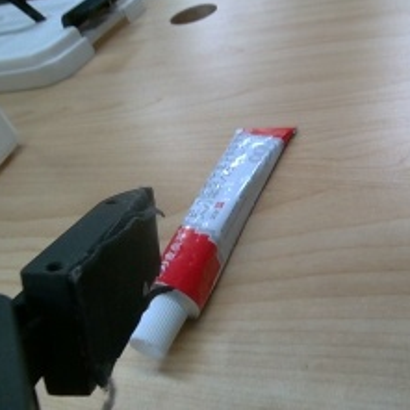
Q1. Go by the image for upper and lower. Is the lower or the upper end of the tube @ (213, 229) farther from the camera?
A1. The upper end

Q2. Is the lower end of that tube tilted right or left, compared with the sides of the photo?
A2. Left

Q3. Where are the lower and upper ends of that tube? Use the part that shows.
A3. (148, 355) and (271, 116)

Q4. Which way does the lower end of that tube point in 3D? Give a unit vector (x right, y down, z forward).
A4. x=-0.38, y=0.69, z=-0.61

